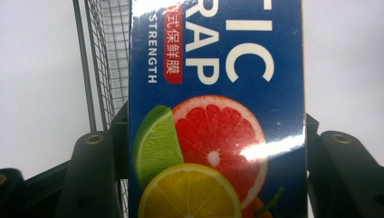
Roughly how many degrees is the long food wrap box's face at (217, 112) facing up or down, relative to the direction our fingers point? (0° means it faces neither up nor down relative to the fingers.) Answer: Up by 23 degrees
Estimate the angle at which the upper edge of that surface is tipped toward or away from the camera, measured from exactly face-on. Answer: Away by 5 degrees
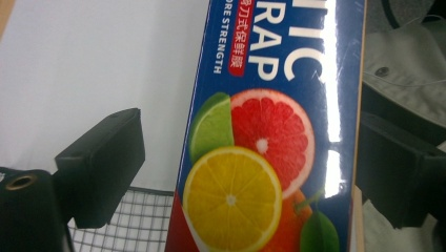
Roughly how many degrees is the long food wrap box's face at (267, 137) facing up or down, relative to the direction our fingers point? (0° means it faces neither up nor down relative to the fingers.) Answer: Up by 27 degrees
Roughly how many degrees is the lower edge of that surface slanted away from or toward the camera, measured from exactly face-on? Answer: Toward by 7 degrees
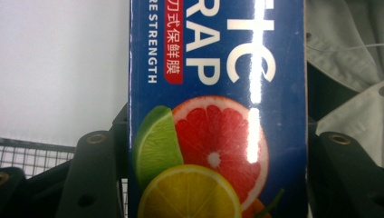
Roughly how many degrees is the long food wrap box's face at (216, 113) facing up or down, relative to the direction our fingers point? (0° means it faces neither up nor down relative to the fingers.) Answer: Up by 15 degrees
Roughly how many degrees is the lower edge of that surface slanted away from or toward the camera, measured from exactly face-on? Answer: Away by 4 degrees
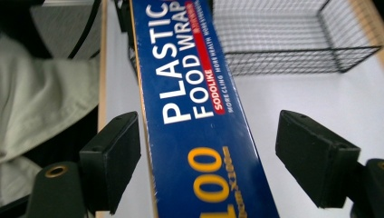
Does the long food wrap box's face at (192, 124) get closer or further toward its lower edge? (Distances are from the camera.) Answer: Closer
